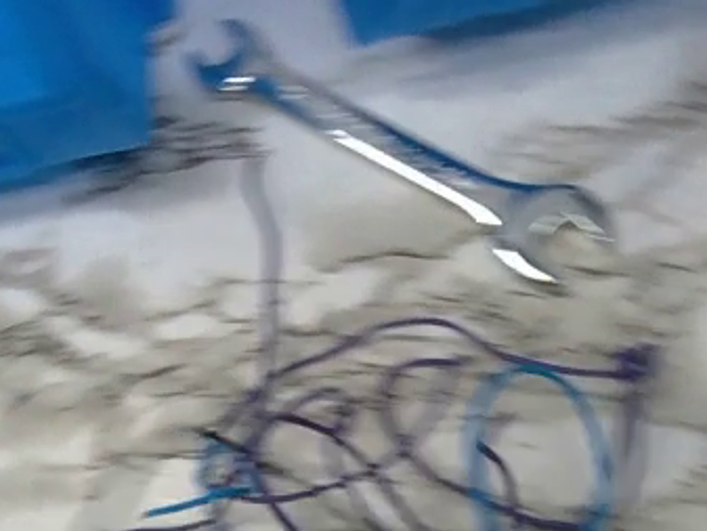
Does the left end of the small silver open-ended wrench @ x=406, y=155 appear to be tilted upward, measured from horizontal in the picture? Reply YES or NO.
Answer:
YES
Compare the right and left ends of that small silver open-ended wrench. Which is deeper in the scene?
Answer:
left
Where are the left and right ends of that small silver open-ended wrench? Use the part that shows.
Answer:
x=198, y=39 and x=599, y=264
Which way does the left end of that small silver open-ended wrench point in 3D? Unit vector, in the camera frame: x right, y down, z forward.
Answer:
(-0.77, -0.47, 0.43)
